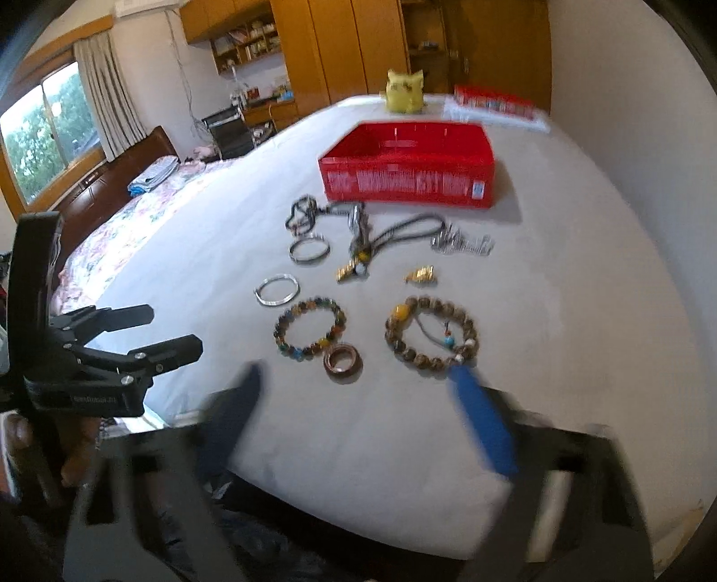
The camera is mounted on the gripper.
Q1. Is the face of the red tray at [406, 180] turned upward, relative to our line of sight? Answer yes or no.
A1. No

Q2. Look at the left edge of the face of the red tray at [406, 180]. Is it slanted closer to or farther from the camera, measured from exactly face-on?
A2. Farther

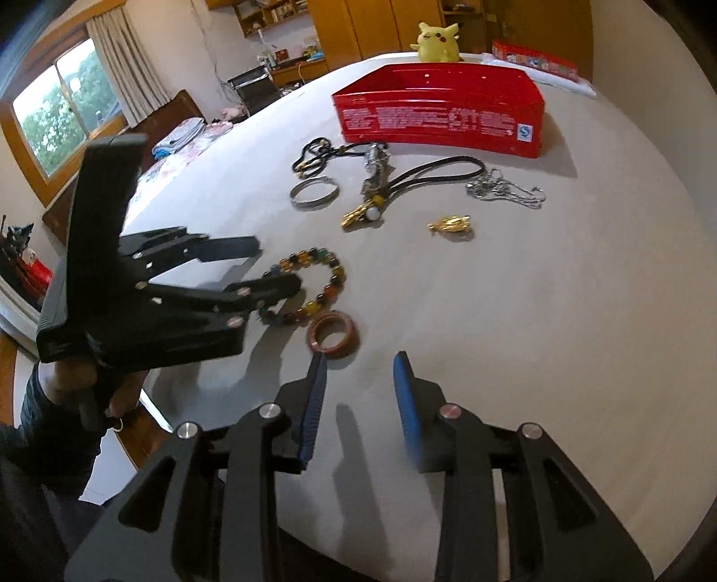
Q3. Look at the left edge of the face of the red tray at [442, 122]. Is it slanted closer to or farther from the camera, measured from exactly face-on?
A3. Farther

